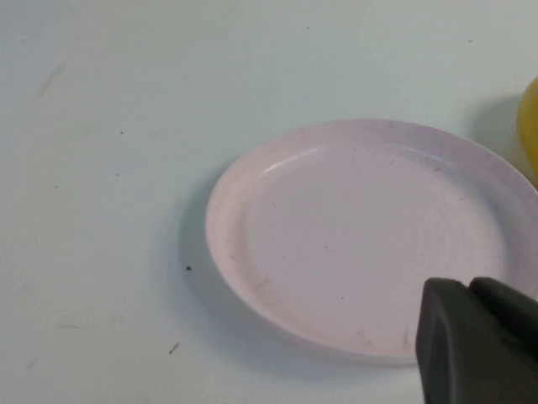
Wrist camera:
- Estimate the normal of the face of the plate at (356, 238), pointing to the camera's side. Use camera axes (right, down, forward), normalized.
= x=-0.06, y=-0.72, z=-0.69
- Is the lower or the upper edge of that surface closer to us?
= lower
